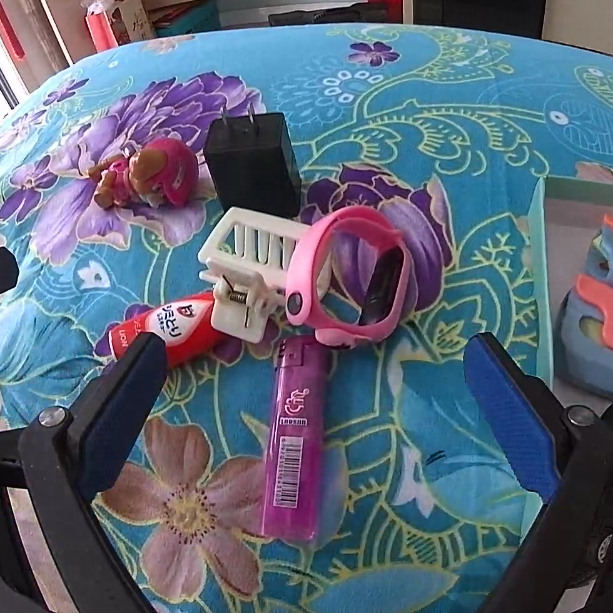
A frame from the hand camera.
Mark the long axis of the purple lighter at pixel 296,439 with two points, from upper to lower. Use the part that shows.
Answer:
301,335 and 291,541
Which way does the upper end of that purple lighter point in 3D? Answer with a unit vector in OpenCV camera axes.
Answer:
(0.05, -0.87, 0.49)
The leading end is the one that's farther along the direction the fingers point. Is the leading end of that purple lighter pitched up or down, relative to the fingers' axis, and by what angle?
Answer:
34° up
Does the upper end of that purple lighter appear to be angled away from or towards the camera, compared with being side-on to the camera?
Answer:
away
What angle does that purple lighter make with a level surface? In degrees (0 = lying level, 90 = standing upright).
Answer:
3°
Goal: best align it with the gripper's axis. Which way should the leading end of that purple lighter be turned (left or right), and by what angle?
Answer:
turn it 2° left
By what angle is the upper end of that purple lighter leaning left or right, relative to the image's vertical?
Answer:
3° right
